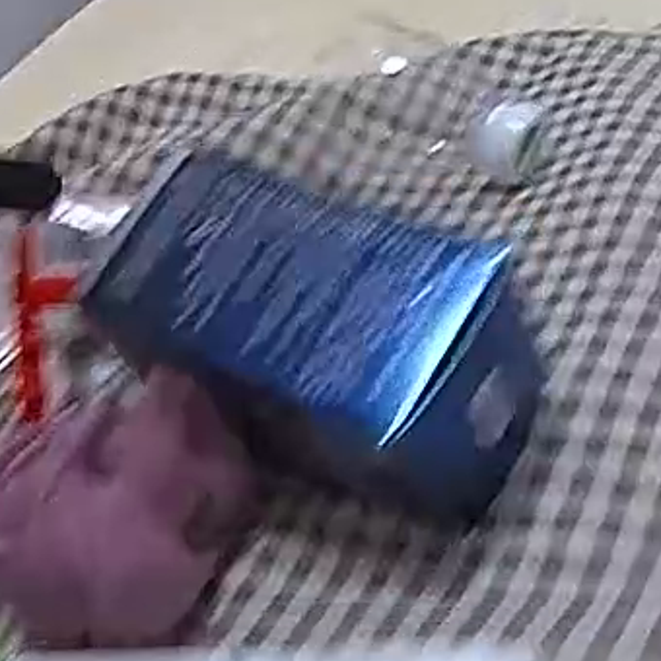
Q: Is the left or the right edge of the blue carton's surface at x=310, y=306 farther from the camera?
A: left
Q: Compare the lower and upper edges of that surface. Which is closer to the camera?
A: lower
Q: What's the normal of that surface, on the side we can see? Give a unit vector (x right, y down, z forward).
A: x=-0.39, y=-0.51, z=-0.77
